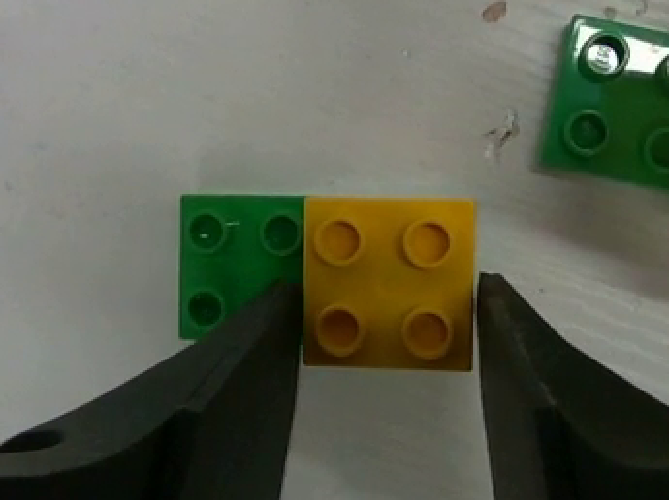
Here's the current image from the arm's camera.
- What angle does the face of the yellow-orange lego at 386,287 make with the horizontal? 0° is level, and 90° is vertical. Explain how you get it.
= Normal (right, down, forward): x=-0.16, y=0.09, z=-0.98
Up: x=-0.20, y=0.07, z=-0.98
Result: 3°
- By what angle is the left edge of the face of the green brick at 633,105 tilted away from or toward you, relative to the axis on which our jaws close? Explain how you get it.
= Normal (right, down, forward): x=-0.31, y=0.09, z=-0.95
Line between the fingertips: x=0.99, y=-0.01, z=-0.11
Result: 12° away from me
